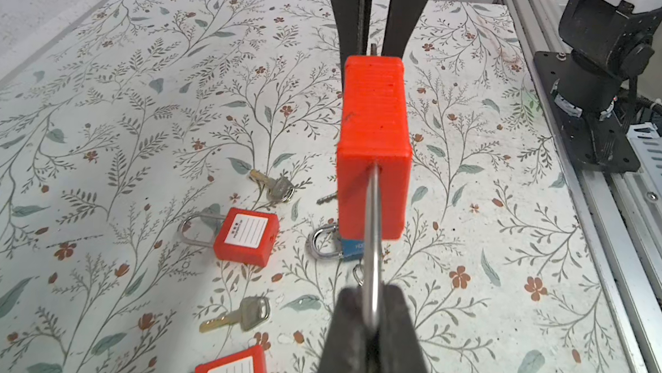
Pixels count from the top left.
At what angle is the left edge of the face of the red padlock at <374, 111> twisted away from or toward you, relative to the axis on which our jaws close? 0 degrees
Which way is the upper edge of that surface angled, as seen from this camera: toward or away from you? away
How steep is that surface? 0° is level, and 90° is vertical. 1 degree
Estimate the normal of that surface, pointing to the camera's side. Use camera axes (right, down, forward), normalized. x=-0.06, y=-0.59, z=-0.81
